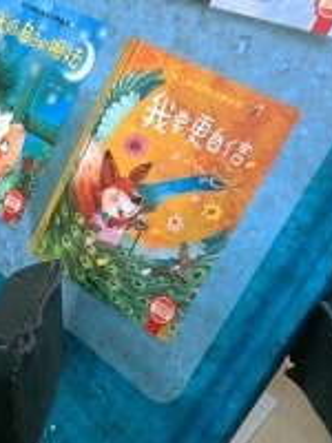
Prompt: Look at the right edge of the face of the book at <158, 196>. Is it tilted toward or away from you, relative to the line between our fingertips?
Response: Toward me.

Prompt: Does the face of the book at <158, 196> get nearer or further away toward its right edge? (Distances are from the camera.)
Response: Nearer.

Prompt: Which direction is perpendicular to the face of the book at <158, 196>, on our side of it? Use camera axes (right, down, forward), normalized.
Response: [-0.42, -0.09, -0.90]

